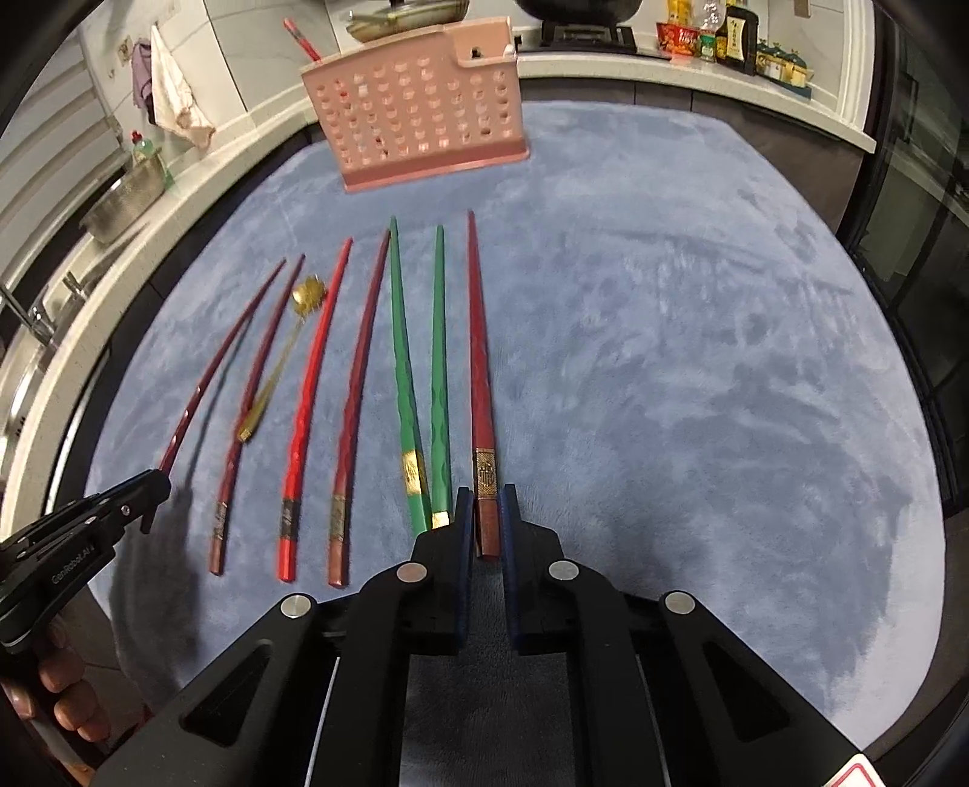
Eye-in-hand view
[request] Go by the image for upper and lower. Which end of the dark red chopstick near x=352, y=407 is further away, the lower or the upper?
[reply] the upper end
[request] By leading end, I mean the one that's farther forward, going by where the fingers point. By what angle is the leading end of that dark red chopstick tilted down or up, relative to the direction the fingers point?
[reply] up by 44 degrees
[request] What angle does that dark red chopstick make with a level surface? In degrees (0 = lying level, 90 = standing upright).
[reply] 1 degree
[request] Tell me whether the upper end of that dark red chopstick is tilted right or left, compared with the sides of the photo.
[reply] right
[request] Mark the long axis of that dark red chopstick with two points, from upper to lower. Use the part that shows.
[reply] x=389, y=230 and x=336, y=587
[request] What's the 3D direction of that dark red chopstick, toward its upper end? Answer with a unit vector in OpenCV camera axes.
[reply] x=-0.05, y=-0.84, z=0.54
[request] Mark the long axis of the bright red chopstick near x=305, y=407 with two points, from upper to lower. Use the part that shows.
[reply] x=350, y=238 and x=286, y=581
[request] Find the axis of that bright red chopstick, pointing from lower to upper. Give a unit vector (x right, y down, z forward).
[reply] x=-0.06, y=-0.85, z=0.53
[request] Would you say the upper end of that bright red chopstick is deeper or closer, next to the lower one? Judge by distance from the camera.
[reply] deeper
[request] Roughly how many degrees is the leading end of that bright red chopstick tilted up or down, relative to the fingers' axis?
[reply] up by 45 degrees
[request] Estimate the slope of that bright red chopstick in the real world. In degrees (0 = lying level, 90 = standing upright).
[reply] 0 degrees
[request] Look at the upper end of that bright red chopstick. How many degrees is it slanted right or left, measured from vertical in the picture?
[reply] right by 11 degrees
